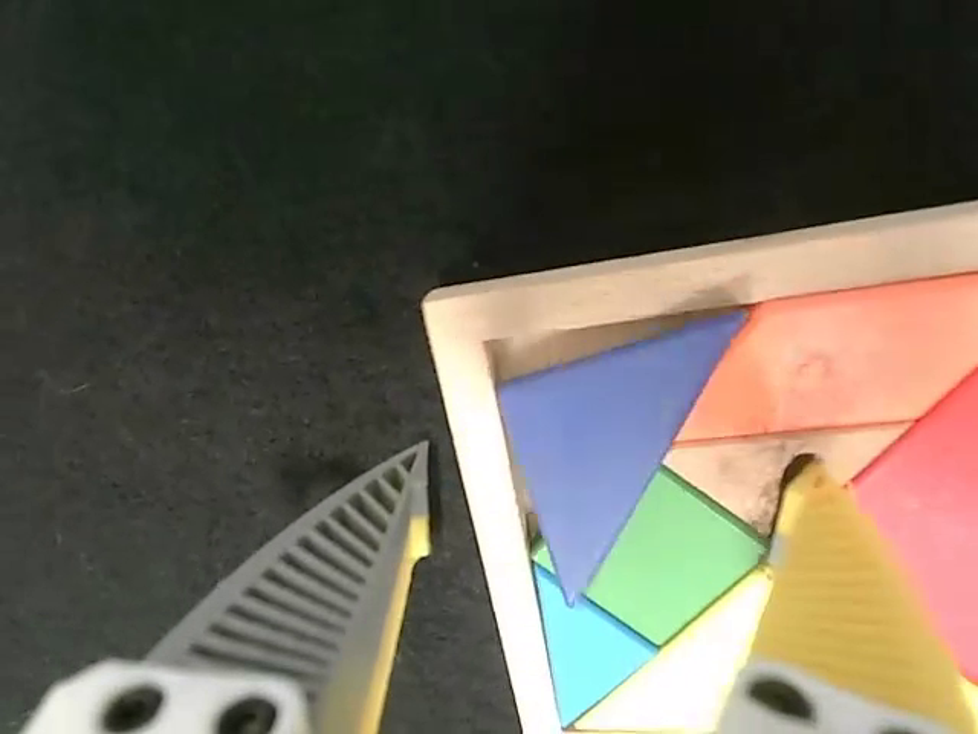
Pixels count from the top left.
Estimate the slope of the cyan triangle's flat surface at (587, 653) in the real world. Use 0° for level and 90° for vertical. 2°.
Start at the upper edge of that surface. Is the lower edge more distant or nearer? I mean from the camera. More distant.
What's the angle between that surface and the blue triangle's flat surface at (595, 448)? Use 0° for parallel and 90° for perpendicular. 5°.
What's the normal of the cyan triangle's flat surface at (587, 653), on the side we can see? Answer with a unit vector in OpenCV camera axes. (-0.15, 0.42, -0.90)
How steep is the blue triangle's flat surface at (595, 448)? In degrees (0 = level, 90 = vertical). 5°.
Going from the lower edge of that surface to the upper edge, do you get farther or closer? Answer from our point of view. Closer.
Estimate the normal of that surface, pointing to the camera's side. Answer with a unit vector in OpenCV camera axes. (-0.07, 0.44, -0.90)
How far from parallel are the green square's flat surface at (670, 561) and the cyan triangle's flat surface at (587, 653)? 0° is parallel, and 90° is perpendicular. 2°.
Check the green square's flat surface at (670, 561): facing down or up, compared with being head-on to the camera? Down.
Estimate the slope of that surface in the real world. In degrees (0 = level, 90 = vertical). 0°.
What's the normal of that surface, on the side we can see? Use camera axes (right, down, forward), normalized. (-0.13, 0.40, -0.91)
